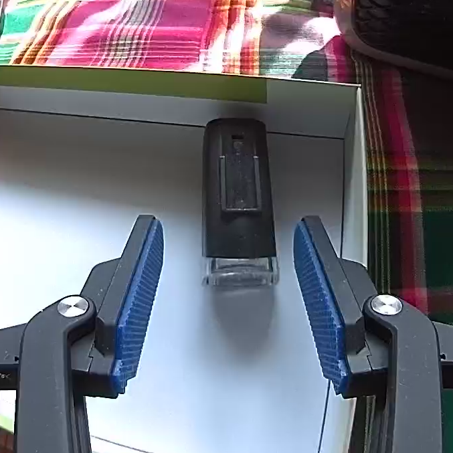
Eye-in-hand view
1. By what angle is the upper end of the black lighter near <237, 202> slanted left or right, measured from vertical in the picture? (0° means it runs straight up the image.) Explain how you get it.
Ends: upper <231, 117>; lower <242, 287>
Result: Left by 4°
